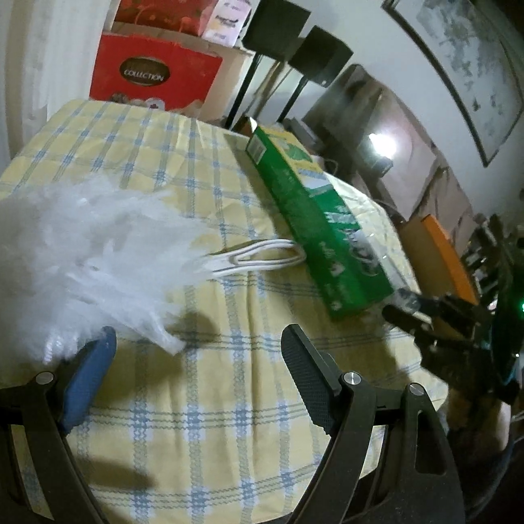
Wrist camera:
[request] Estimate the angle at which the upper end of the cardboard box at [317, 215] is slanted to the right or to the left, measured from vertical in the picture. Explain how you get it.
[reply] Ends: upper [256, 128]; lower [364, 309]
Result: 31° to the left
